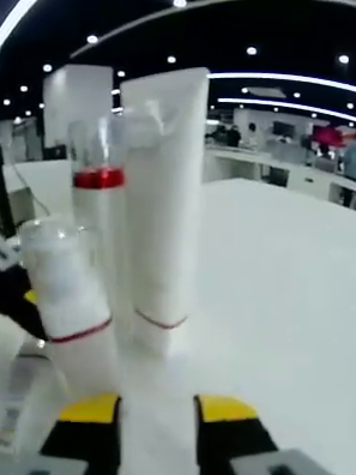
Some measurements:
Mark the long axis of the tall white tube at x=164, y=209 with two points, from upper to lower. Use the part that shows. x=163, y=66 and x=163, y=355
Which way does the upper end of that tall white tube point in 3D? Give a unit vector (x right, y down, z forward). (0.03, -0.93, -0.36)
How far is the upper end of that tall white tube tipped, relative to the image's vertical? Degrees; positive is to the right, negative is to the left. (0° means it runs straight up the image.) 0
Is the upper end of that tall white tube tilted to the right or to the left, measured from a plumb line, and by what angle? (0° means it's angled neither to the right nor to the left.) left by 1 degree
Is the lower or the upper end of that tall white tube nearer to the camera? upper
